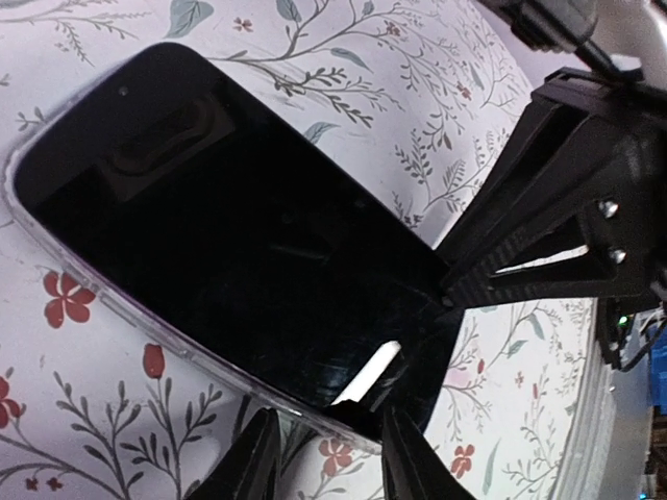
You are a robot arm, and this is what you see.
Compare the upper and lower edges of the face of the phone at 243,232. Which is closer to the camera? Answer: the lower edge
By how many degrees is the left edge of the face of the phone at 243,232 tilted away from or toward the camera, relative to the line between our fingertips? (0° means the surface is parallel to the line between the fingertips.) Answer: 33 degrees toward the camera
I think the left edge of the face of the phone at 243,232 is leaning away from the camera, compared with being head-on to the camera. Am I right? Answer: no
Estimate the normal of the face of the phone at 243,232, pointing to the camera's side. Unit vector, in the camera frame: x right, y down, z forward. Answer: (0.54, -0.20, -0.82)
